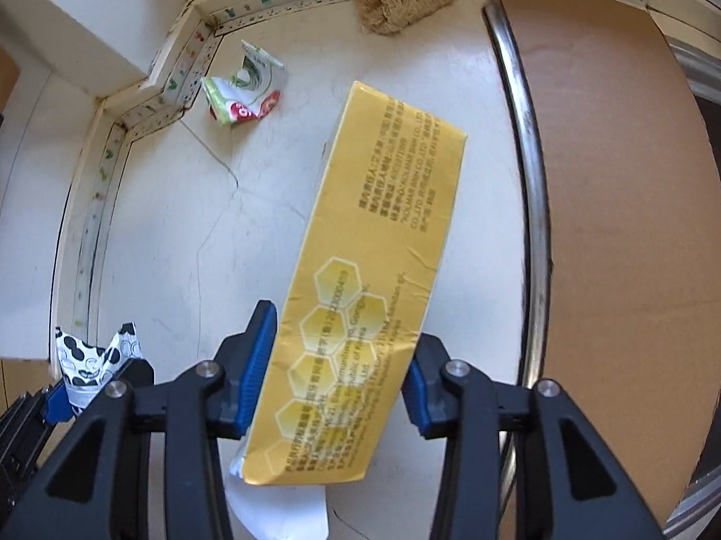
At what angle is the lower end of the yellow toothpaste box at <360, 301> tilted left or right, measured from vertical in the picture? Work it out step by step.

Ends: lower <293, 499>; upper <413, 94>
Result: left by 17 deg

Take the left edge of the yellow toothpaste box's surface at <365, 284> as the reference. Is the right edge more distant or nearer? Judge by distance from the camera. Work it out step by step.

Normal (right, down, forward): [0.30, 0.09, -0.95]
Result: more distant

